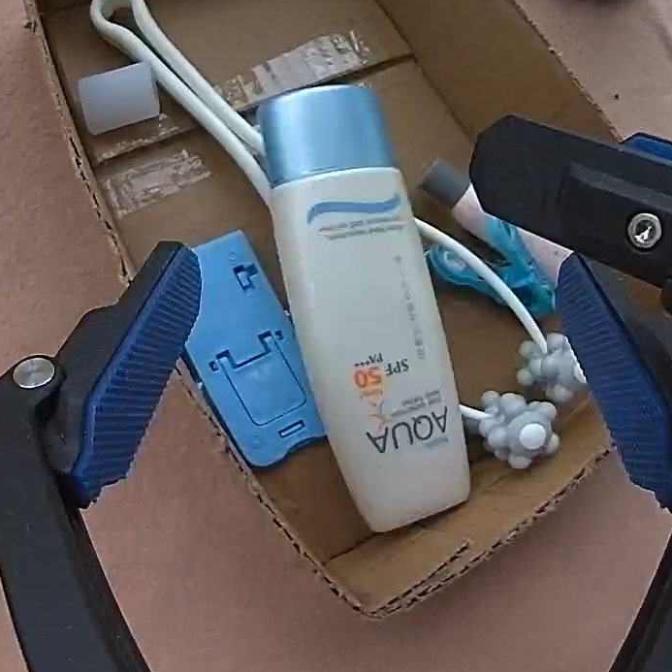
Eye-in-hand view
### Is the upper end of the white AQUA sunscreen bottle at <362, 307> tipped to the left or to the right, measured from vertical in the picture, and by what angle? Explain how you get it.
Ends: upper <311, 88>; lower <419, 522>
Result: 14 degrees to the left

